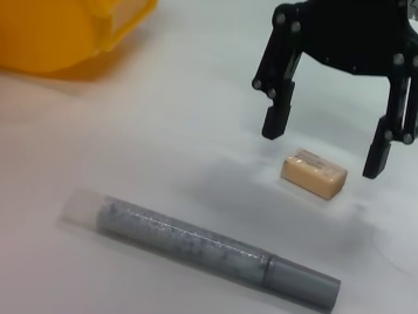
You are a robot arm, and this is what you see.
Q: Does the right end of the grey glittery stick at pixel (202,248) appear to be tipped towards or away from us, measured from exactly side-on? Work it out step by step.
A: Ends: right (336,298); left (69,200)
Axis, left to right (right, down, forward): [0.93, 0.32, -0.20]
Result: Towards us.
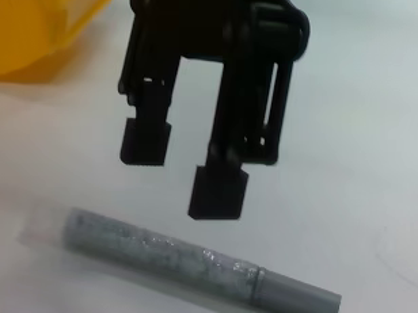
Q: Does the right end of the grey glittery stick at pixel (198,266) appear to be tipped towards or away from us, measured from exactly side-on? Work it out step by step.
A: Ends: right (339,305); left (63,229)
Axis, left to right (right, down, forward): [0.96, 0.22, -0.16]
Result: Towards us.
